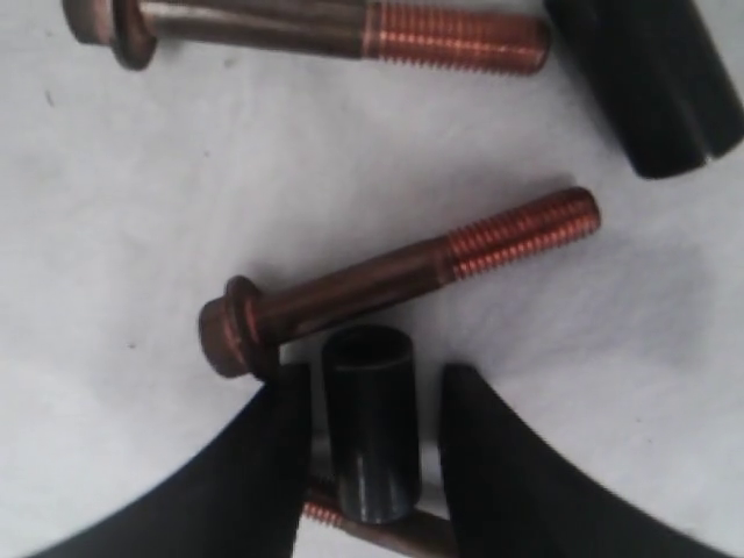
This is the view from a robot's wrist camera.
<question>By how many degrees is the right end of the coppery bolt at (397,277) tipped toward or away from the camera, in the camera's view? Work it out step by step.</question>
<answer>Ends: right (597,205); left (202,347)
Axis, left to right (right, down, forward): x=0.94, y=-0.34, z=-0.08
Result: toward by 2 degrees</answer>
